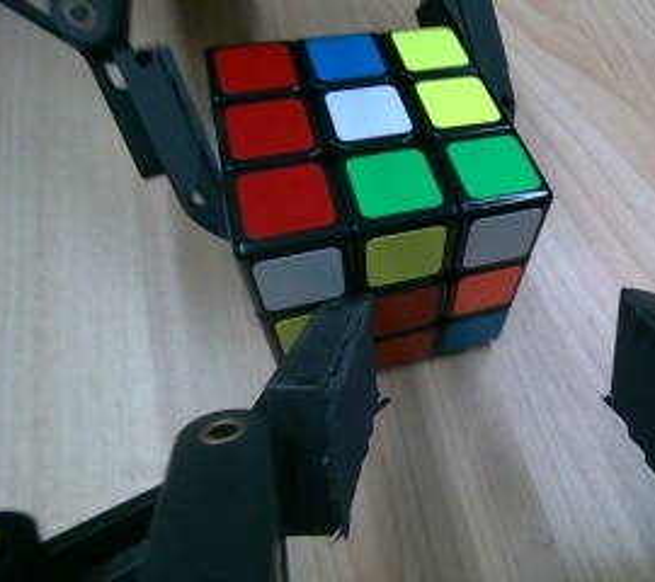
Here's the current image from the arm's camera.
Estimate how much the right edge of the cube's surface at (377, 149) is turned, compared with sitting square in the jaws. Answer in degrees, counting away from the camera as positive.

6

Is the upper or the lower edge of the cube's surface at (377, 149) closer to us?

The lower edge

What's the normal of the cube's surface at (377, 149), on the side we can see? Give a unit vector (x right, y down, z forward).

x=-0.08, y=-0.49, z=-0.87

